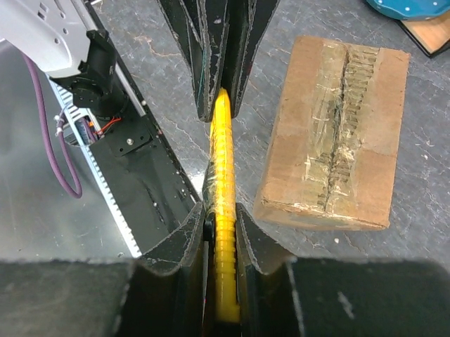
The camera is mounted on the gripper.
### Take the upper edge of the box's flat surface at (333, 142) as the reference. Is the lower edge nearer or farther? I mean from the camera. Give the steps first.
Normal (right, down, forward): (-0.05, -0.24, -0.97)
Result: nearer

